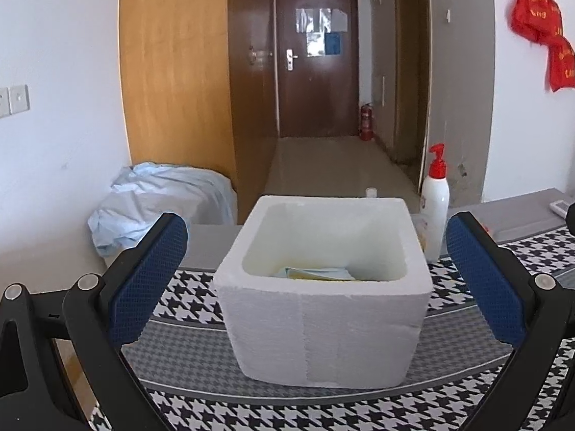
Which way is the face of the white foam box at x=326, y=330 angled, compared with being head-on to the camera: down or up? Down.
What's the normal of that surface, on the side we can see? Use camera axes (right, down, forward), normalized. x=-0.17, y=0.48, z=-0.86
